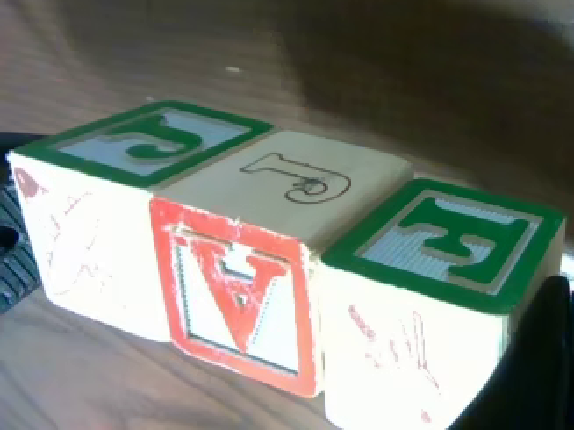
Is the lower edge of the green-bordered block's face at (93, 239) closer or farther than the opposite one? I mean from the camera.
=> Farther.
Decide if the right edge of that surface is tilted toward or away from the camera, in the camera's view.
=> Toward.
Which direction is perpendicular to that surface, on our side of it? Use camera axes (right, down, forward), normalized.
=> [-0.64, 0.42, -0.64]
